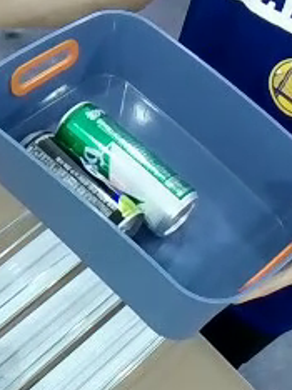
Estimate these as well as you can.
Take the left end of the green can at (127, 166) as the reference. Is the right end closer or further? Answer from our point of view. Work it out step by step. Ends: right (187, 219); left (66, 114)
Axis, left to right (right, down, forward): [0.73, 0.65, -0.18]
Result: Closer
